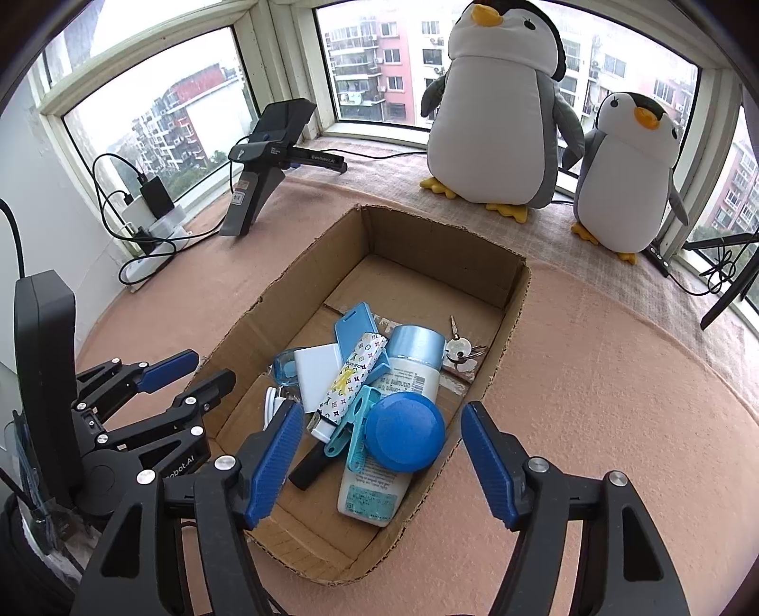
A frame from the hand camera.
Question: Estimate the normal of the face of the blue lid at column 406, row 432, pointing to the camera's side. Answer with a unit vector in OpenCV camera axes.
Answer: x=0.02, y=-0.42, z=-0.91

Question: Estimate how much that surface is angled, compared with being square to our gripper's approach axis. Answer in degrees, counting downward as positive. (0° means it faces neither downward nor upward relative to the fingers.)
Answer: -36

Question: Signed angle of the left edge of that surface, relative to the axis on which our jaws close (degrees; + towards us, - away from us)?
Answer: 1

